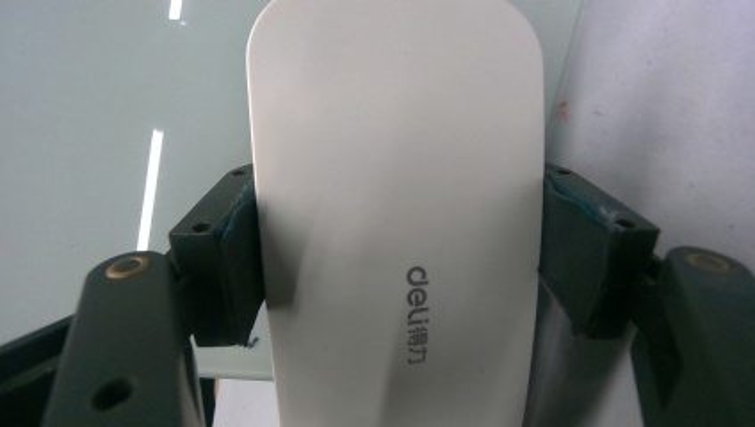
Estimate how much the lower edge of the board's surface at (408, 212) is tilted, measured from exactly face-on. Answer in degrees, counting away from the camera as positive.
11

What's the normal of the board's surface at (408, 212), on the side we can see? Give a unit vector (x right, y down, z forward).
(0.06, 0.18, -0.98)

